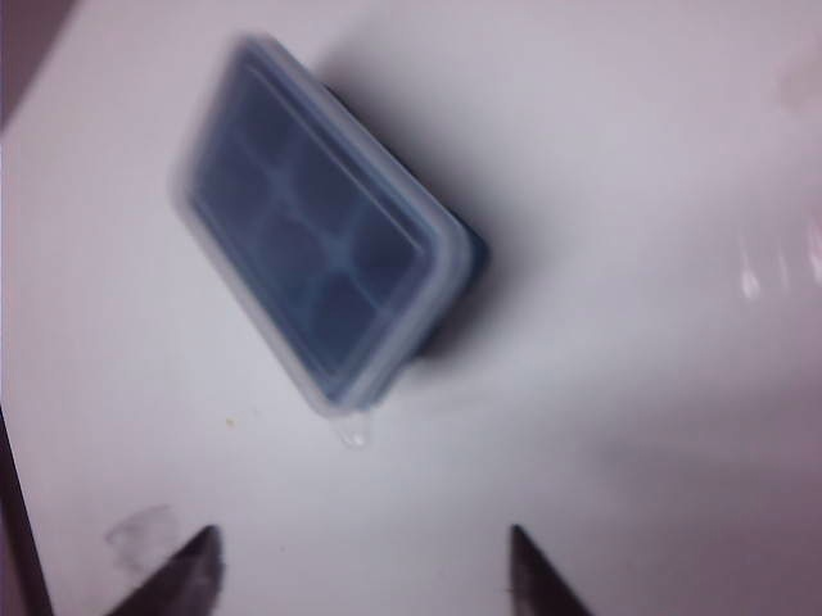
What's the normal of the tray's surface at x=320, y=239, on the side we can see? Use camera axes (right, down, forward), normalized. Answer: x=-0.67, y=0.10, z=-0.74
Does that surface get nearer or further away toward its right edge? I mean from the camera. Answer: nearer
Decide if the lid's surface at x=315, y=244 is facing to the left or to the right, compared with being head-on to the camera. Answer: left
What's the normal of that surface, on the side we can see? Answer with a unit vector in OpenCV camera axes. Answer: x=-0.67, y=0.10, z=-0.74
